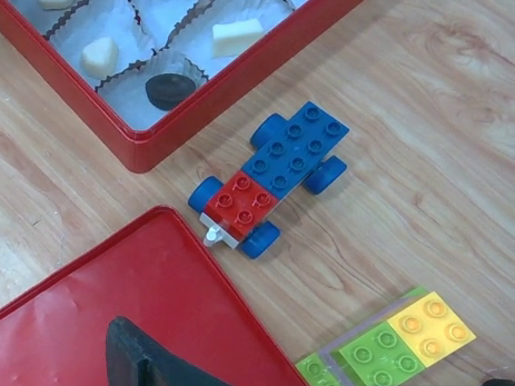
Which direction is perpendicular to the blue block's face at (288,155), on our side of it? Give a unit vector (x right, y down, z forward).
[0.21, -0.35, -0.91]
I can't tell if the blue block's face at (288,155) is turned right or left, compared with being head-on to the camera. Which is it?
right
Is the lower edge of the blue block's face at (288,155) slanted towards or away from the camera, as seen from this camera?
towards
